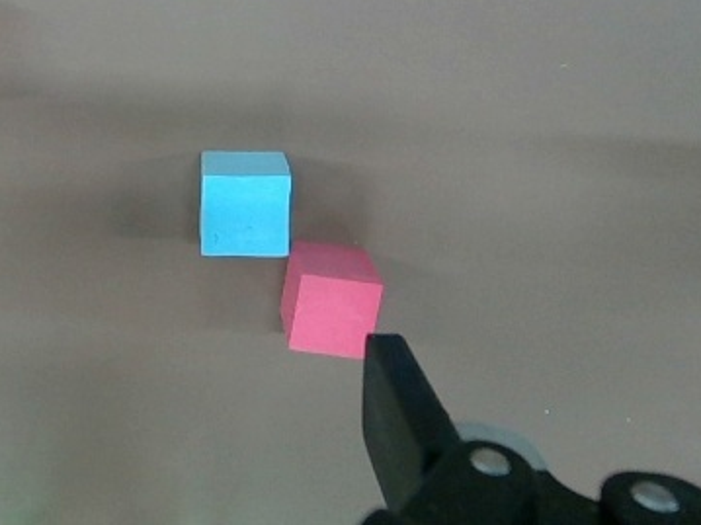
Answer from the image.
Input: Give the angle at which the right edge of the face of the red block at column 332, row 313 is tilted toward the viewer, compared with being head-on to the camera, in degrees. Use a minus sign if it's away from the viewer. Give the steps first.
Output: Normal (right, down, forward): [0.16, 0.41, -0.90]
Result: -9
